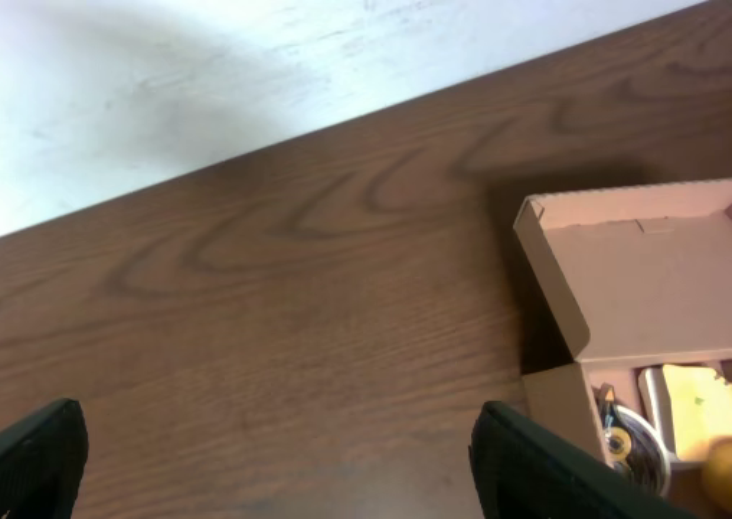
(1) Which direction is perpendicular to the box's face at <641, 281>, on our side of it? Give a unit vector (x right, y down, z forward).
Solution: x=0.23, y=-0.50, z=-0.83
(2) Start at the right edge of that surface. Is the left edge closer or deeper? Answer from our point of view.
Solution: closer
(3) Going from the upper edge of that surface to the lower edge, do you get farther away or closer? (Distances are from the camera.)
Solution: closer
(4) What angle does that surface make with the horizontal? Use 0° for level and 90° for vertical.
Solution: 13 degrees
